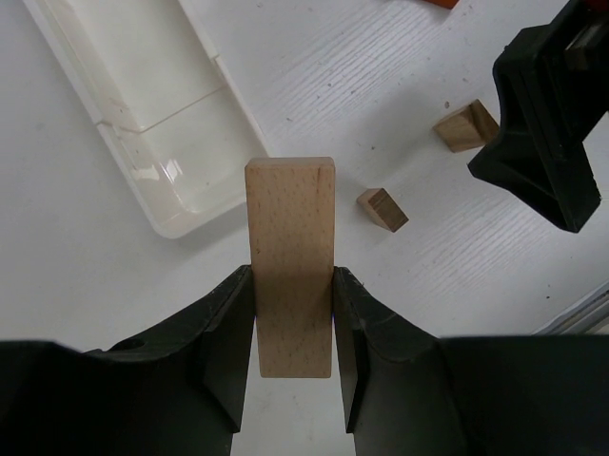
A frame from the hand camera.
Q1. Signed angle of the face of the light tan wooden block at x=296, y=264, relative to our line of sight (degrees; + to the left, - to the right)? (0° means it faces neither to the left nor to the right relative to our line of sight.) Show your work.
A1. Normal (right, down, forward): (-0.03, 0.35, -0.94)
Result: 3

